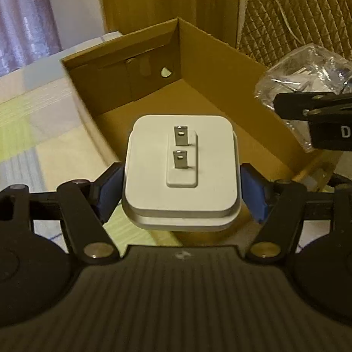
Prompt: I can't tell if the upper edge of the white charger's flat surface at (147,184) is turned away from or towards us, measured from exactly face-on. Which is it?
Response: Away

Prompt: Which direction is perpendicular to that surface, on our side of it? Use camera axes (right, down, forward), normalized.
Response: (-0.04, -0.42, -0.91)

